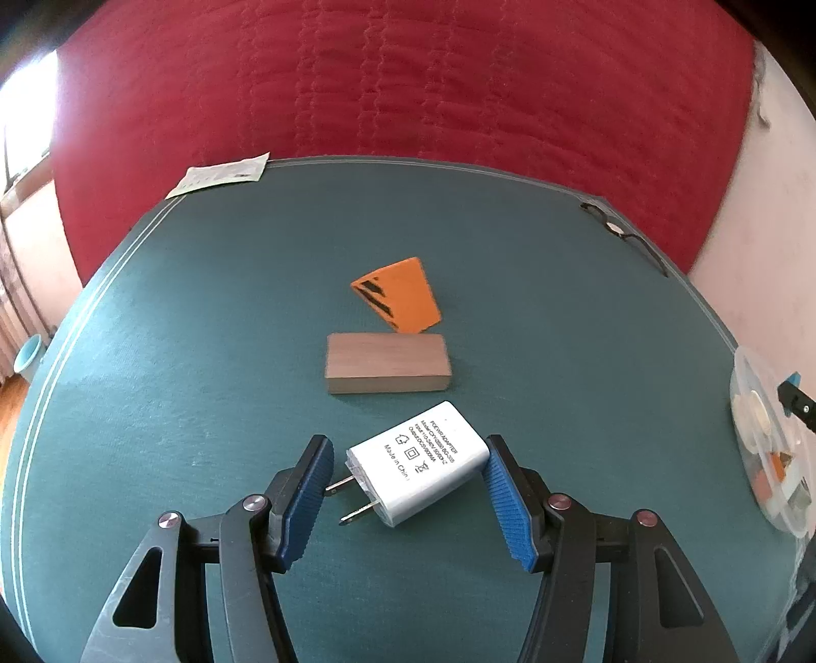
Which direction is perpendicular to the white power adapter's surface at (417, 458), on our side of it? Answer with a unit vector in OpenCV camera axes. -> x=0.06, y=-0.72, z=-0.69
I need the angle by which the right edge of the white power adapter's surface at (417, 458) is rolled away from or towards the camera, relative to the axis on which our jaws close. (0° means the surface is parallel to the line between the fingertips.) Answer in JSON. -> {"direction": "away", "degrees": 3}
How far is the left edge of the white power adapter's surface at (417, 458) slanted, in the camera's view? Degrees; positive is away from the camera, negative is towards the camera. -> -6
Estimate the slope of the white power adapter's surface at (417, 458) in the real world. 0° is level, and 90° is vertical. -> 4°
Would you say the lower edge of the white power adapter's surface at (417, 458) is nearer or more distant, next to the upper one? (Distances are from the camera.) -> nearer
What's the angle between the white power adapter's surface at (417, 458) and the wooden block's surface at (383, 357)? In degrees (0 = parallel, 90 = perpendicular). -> 5°
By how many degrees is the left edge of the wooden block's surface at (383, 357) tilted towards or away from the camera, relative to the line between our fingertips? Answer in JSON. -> {"direction": "towards", "degrees": 7}
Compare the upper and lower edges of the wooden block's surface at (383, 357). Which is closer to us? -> the lower edge
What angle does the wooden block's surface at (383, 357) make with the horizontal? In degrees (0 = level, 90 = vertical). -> 1°
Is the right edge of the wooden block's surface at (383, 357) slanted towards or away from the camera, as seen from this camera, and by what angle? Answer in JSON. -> {"direction": "away", "degrees": 5}
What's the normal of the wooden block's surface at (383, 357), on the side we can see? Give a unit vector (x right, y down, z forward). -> x=0.13, y=-0.68, z=-0.72
